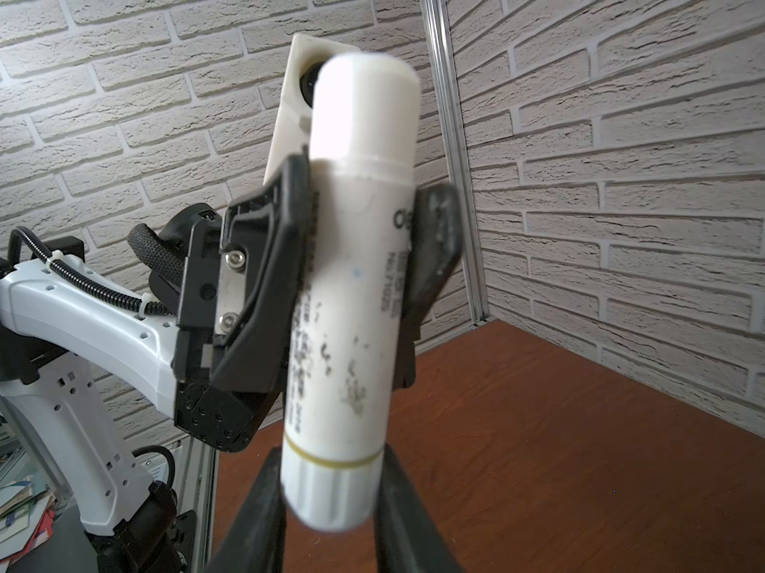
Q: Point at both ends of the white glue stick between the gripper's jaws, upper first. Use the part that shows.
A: (371, 53) and (329, 532)
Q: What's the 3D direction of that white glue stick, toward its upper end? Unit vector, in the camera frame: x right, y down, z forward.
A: x=0.10, y=-0.99, z=-0.14
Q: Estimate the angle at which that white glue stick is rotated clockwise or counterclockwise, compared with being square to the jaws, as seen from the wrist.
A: 5° clockwise.
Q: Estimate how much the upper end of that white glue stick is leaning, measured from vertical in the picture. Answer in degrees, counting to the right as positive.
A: 5
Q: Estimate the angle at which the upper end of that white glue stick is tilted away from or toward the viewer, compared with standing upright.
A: 9° away from the viewer.
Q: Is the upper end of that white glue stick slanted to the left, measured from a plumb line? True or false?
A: False.
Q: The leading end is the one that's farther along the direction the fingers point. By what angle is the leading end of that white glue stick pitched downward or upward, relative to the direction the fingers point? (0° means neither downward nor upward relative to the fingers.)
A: 71° upward.
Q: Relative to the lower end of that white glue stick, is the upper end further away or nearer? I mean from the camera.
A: Nearer.
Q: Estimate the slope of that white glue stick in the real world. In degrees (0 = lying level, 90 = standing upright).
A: 68°.
